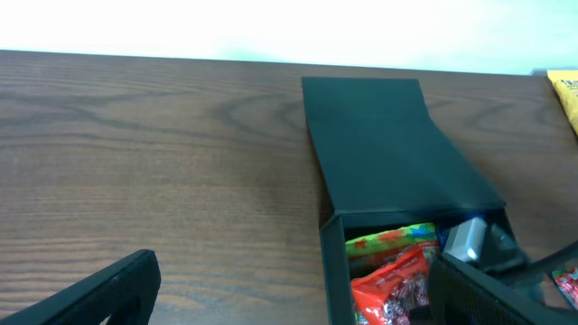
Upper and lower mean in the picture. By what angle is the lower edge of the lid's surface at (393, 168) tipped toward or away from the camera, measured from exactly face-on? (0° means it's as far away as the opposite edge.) toward the camera by 50 degrees
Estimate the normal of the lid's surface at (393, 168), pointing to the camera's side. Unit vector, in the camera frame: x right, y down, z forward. x=0.06, y=-0.75, z=-0.66
